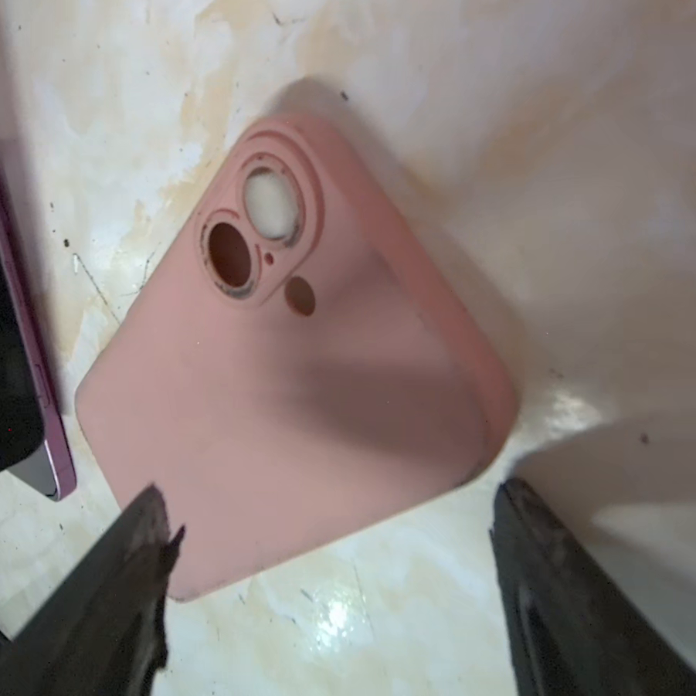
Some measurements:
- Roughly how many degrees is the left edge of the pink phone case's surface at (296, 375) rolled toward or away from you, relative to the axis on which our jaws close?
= 37° away
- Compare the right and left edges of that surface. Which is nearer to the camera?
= right
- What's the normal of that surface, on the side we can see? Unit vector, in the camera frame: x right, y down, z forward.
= [-0.57, 0.39, -0.72]
